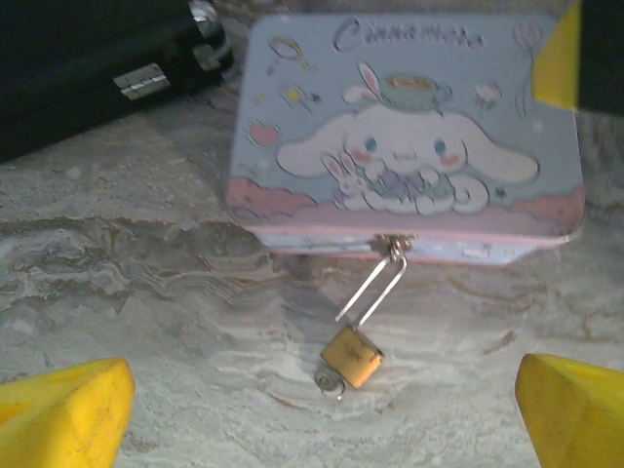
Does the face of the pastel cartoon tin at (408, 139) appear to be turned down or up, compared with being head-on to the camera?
Up
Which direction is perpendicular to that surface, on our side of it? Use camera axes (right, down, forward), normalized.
(-0.09, -0.26, -0.96)
